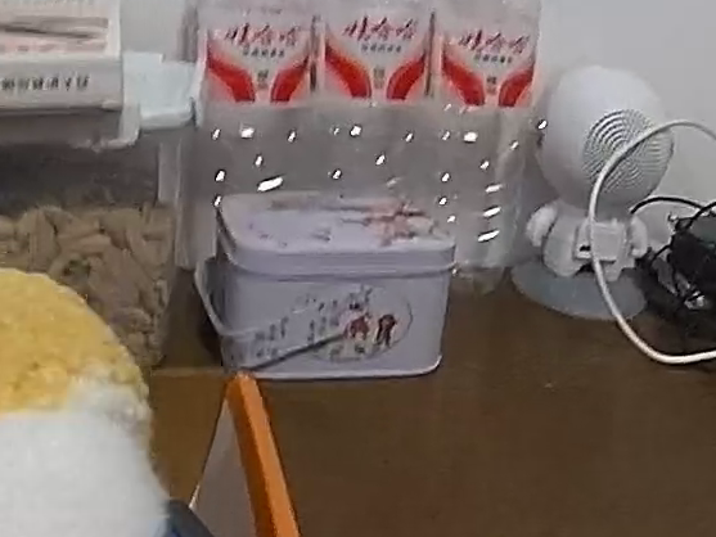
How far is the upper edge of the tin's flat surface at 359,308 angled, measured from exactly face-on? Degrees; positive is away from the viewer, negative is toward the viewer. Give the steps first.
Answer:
Normal (right, down, forward): [0.34, 0.32, -0.89]
Result: -22
